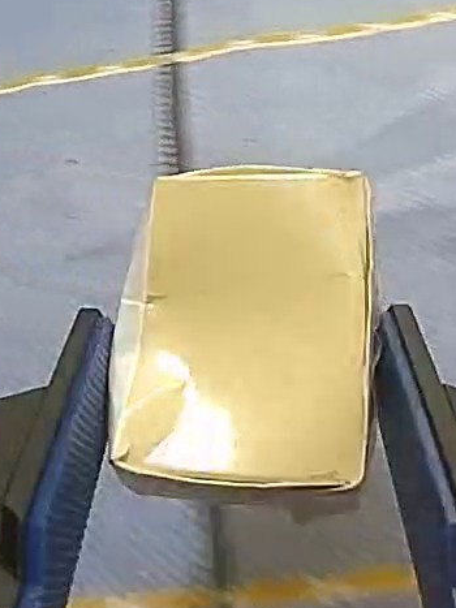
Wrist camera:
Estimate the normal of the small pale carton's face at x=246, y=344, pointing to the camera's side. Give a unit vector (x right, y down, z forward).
x=-0.10, y=-0.41, z=-0.90

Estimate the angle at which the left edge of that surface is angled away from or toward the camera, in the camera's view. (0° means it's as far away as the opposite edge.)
Away from the camera by 5°

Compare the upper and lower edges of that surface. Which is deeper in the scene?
The upper edge

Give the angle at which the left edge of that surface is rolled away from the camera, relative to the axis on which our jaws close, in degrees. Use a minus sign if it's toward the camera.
5

